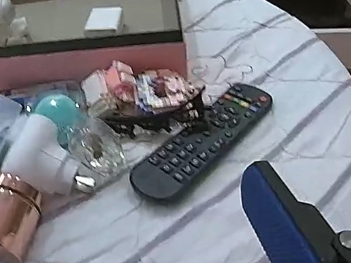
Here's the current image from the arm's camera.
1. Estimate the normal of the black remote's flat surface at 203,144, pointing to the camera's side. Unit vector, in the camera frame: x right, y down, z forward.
x=-0.04, y=-0.71, z=-0.70
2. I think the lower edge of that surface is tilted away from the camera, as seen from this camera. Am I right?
no
